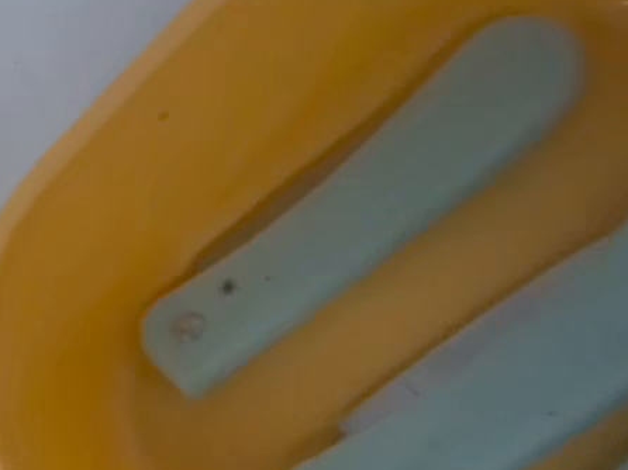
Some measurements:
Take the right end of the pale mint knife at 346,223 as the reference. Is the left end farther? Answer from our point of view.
no
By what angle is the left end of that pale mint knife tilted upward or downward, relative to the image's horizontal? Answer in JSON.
{"direction": "down", "degrees": 39}
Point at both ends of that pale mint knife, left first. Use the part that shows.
161,371 and 578,38
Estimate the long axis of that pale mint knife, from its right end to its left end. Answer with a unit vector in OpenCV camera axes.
[-0.74, 0.67, -0.12]
